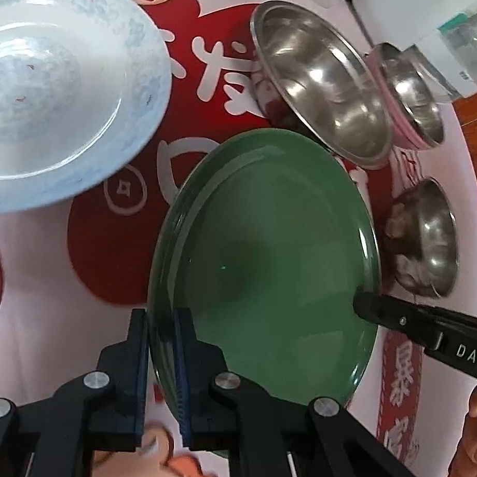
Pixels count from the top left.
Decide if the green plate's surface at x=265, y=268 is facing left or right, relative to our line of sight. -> Right
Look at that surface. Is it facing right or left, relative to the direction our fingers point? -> Right
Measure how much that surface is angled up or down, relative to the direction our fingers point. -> 20° up
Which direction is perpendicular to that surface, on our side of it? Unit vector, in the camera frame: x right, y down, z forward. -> [0.58, -0.07, -0.81]
